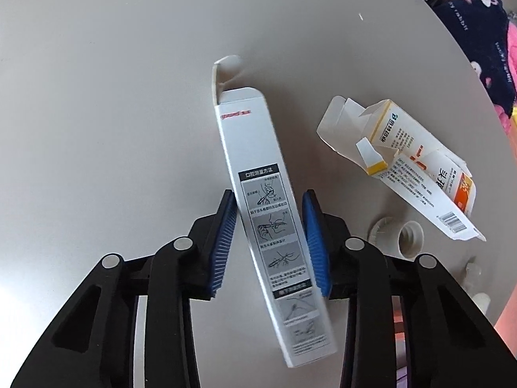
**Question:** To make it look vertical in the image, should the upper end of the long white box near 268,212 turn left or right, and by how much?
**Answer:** turn it right by 16°

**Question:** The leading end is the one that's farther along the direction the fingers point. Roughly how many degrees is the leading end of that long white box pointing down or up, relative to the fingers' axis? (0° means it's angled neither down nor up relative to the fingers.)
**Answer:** up by 59°

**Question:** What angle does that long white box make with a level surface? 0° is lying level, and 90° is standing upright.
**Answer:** 1°

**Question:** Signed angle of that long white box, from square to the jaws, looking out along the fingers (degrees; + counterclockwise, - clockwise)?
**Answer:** 18

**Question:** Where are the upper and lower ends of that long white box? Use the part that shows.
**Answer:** 228,56 and 314,362

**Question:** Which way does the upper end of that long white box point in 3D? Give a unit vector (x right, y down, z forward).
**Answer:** [-0.26, -0.96, 0.07]

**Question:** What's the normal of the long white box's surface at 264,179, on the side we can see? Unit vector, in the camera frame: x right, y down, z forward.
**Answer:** [0.03, -0.07, -1.00]

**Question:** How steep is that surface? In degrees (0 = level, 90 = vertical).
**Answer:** 9°

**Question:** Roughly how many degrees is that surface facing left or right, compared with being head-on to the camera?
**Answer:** right by 3°

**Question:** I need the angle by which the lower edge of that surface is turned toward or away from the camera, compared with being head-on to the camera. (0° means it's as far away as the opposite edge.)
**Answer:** toward by 7°

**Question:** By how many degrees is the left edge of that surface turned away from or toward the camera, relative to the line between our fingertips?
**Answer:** toward by 4°

